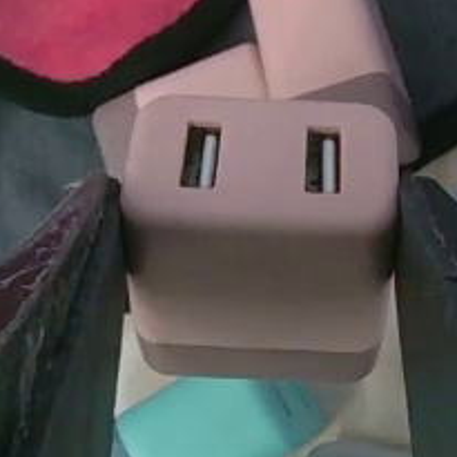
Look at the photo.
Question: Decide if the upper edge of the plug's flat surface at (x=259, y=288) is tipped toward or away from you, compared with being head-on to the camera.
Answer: Toward.

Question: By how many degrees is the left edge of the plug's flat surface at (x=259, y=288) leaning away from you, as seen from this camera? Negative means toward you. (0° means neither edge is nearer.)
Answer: 6

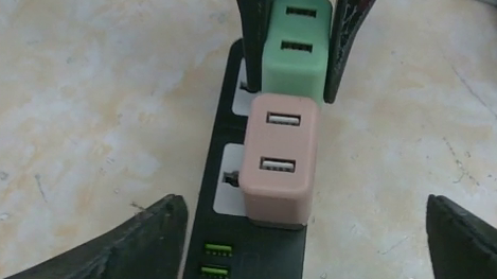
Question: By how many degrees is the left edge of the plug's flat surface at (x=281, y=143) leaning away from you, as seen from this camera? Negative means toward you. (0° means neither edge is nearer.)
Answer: 1

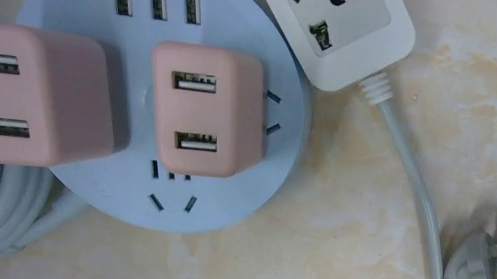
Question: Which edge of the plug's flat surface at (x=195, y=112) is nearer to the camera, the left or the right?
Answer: Right.

